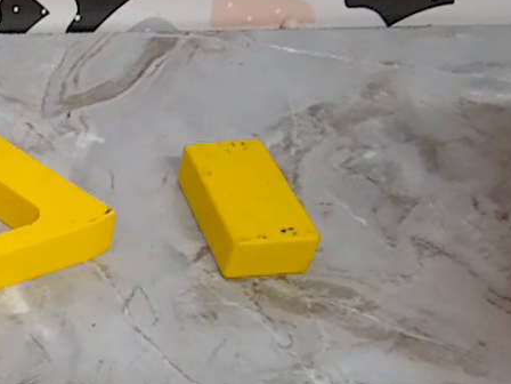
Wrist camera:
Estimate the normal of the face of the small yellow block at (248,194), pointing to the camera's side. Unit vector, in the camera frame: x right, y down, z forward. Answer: [0.22, -0.81, -0.55]
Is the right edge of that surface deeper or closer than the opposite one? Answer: deeper
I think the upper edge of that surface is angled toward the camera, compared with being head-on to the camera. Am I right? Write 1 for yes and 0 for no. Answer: 0
